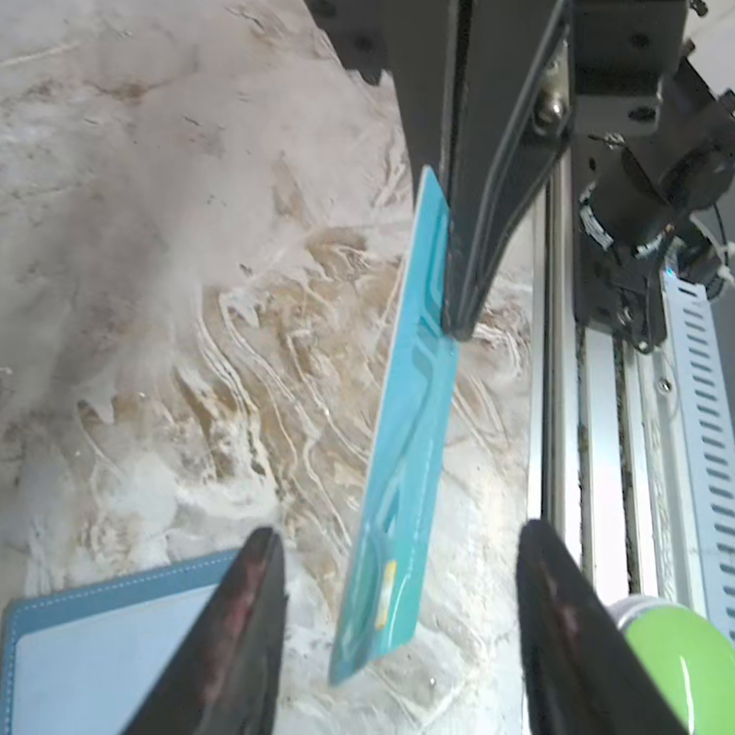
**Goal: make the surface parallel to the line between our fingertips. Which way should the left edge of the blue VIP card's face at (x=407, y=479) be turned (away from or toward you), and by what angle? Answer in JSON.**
{"turn": "away", "degrees": 57}

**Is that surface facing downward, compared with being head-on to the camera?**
yes

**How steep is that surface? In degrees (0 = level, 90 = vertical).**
51°

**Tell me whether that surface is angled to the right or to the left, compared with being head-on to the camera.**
right

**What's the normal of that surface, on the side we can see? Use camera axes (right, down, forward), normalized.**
(0.81, 0.13, -0.57)

